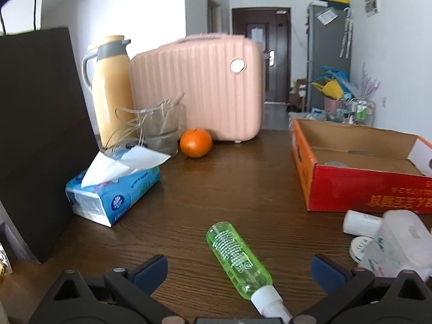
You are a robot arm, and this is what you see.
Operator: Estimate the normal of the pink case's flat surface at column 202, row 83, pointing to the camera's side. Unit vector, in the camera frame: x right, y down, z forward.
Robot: (-0.22, 0.45, -0.87)
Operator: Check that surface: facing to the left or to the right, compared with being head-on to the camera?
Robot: Left
